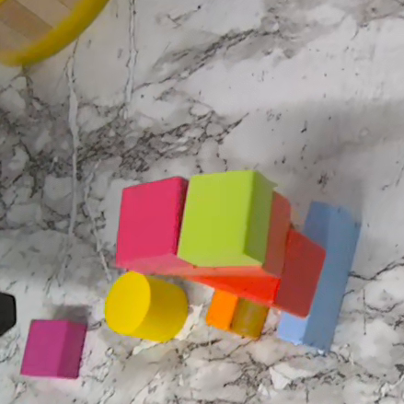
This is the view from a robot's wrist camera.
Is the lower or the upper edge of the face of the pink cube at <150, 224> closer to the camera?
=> lower
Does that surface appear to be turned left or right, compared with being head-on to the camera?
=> left
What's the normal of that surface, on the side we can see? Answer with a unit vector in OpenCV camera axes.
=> x=-0.63, y=-0.32, z=-0.71
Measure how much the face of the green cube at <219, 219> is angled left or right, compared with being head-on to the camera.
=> 36° left
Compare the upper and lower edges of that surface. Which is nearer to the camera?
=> lower
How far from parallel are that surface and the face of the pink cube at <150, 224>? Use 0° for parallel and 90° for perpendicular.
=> 4°
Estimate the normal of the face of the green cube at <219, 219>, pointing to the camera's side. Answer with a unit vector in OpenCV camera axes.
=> x=-0.58, y=-0.33, z=-0.74
